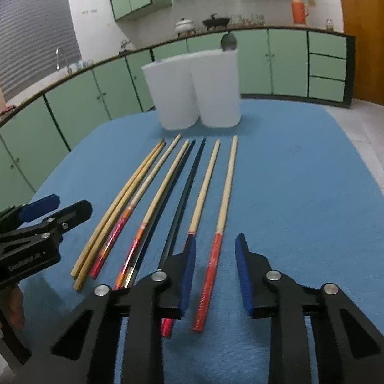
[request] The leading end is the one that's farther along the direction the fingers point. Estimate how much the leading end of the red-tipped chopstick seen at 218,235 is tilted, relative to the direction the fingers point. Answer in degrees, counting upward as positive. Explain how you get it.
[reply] Ends: upper 236,136; lower 198,332
Axis, lower to upper (right, down, forward): (0.25, -0.71, 0.66)
Fingers: (0.11, -0.26, 0.96)
Result: 31
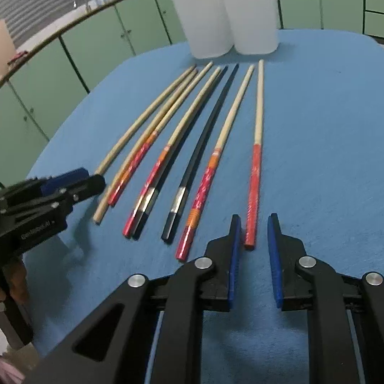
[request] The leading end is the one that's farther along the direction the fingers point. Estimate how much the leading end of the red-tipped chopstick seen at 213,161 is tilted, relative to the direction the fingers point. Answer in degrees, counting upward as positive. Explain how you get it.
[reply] Ends: upper 253,65; lower 179,260
Axis, lower to upper (right, down, forward): (0.33, -0.84, 0.43)
Fingers: (0.26, -0.37, 0.89)
Result: 37
